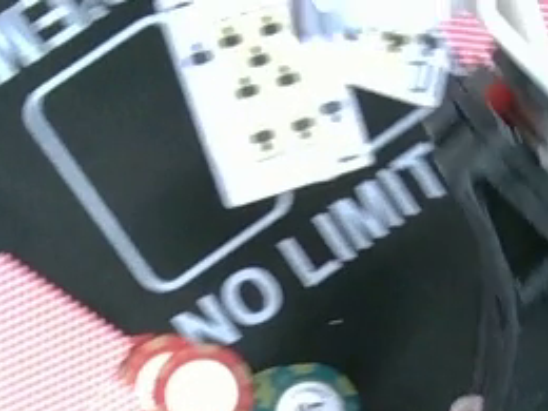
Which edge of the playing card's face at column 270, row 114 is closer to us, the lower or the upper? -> the lower edge
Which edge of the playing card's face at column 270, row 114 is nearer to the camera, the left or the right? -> the left edge
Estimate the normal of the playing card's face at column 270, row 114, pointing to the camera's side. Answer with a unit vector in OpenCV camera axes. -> [0.15, -0.26, -0.95]
